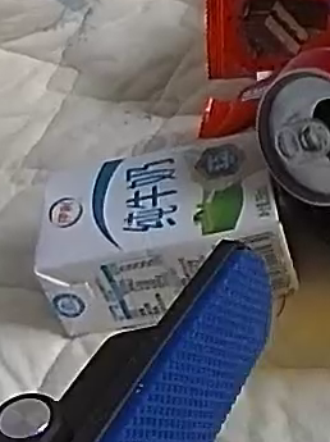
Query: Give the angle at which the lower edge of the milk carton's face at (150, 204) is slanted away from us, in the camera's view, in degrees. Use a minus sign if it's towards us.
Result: -51
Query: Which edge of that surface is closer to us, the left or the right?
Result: right
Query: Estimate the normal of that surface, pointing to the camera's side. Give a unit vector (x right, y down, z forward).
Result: (-0.27, -0.73, -0.62)
